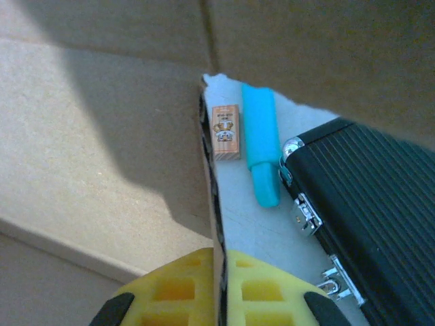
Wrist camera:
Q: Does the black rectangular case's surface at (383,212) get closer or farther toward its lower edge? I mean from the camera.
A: closer
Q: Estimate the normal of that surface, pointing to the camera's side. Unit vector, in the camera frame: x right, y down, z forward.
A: [-0.16, -0.45, -0.88]
